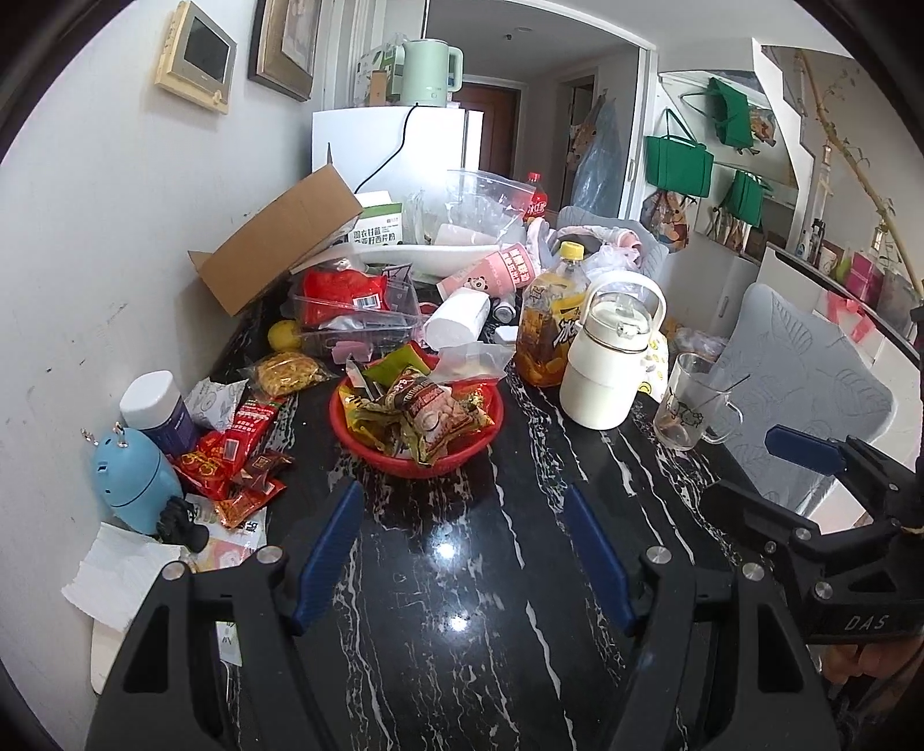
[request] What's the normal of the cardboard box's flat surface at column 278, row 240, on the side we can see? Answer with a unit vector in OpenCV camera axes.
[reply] (0.41, 0.35, -0.84)
